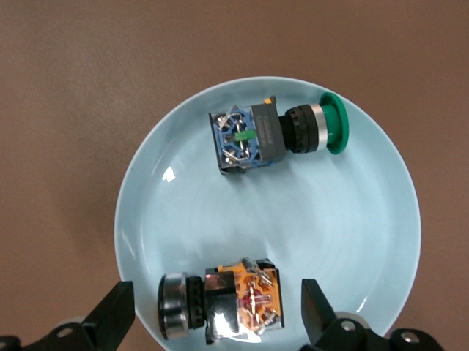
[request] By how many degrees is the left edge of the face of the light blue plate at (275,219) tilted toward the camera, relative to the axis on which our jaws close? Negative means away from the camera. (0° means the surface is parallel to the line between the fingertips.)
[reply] 4
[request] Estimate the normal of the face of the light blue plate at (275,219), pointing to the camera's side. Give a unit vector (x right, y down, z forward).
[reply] [0.06, -0.08, -0.99]
